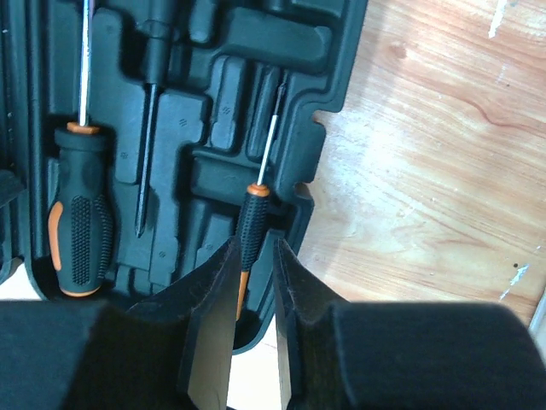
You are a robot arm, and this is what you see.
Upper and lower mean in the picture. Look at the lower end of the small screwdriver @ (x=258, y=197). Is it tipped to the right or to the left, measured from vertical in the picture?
To the left

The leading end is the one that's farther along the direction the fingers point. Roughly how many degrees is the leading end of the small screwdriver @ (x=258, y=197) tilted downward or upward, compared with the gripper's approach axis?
Upward by 56 degrees

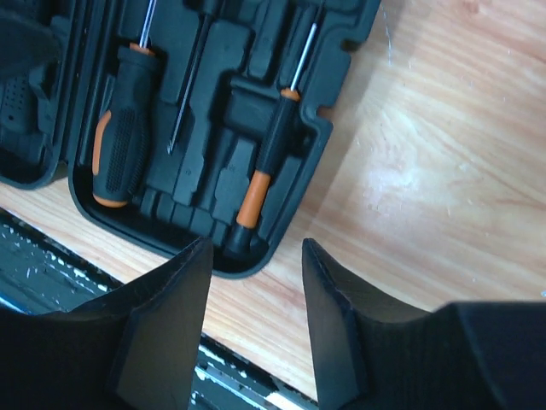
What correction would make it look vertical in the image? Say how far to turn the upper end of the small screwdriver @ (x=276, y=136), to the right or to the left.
Turn it to the left by 19 degrees

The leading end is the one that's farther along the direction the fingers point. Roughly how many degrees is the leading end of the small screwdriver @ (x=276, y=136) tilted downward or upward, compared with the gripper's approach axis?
Upward by 53 degrees

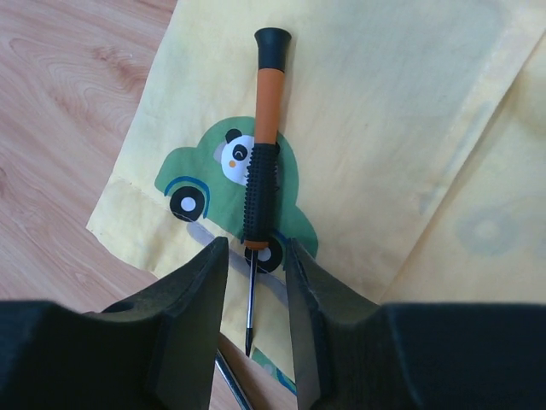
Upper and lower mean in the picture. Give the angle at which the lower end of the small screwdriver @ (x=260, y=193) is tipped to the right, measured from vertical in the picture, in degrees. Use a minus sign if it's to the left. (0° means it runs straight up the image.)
-5

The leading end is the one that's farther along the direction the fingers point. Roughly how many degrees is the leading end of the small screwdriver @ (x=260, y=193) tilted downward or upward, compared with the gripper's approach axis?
Upward by 46 degrees

